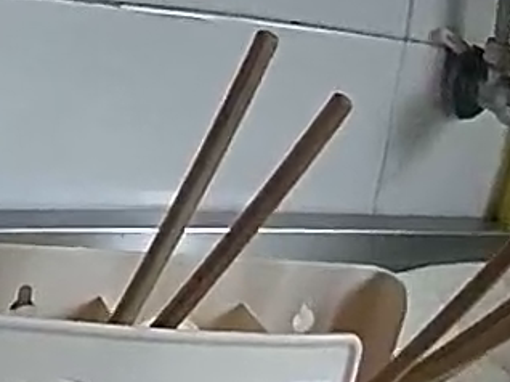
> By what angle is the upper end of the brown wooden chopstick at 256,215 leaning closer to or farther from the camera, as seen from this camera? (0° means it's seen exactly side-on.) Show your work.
Ends: upper 346,97; lower 160,330
Axis, lower to upper (right, down, forward): [0.63, -0.76, -0.13]
Result: 9° closer
